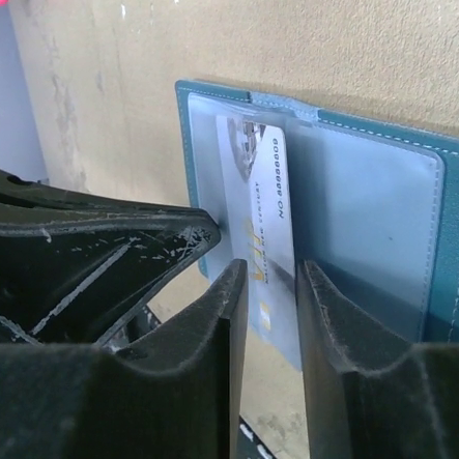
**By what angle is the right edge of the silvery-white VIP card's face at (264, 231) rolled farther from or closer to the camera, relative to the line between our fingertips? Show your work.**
Normal (right, down, forward): (-0.86, 0.29, -0.42)
Line between the fingertips: (0.99, 0.00, -0.11)
Result: Closer to the camera by 54°.

